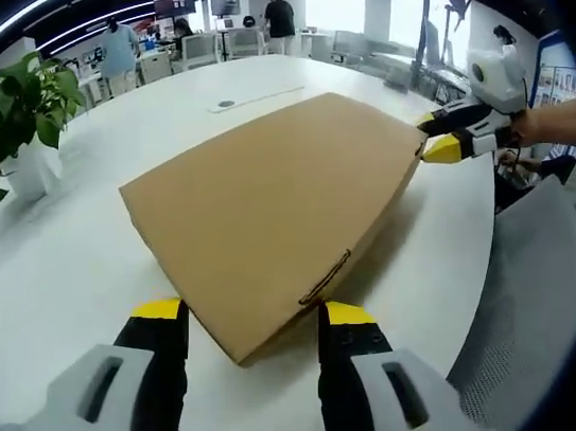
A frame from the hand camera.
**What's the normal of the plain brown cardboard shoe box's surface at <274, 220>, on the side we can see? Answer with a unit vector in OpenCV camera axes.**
(0.08, -0.63, -0.77)

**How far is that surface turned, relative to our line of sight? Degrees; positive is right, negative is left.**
2

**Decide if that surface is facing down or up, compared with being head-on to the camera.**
Up

